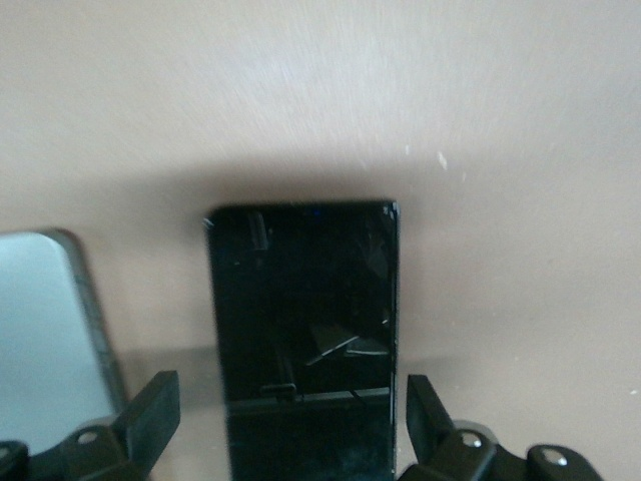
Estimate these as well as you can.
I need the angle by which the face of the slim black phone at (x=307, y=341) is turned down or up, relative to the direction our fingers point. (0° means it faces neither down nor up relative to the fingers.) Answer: 6° down
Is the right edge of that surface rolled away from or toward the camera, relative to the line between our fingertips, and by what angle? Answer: 1° away
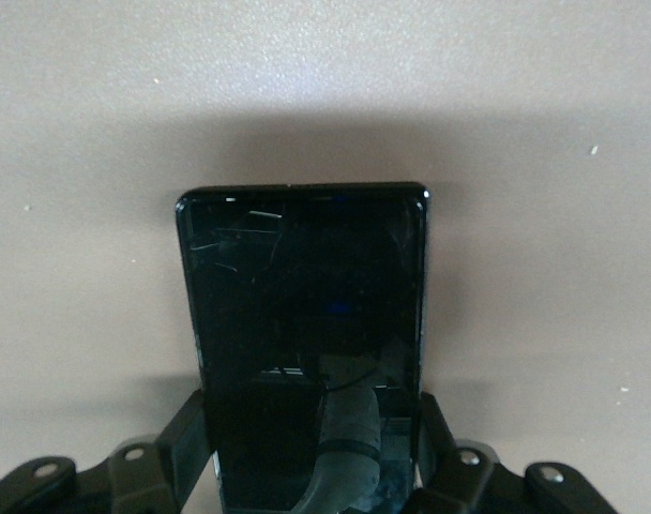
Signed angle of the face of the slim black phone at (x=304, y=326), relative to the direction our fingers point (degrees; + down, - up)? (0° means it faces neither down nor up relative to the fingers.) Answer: 11
